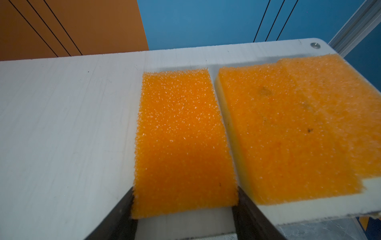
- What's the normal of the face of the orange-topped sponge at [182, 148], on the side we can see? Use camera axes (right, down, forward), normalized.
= (0.03, -0.49, -0.87)
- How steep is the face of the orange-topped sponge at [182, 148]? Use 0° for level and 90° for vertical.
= 2 deg
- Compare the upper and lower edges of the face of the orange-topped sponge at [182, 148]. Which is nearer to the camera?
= The lower edge
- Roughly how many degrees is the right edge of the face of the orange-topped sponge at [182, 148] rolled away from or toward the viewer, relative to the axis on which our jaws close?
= 1 deg away from the viewer
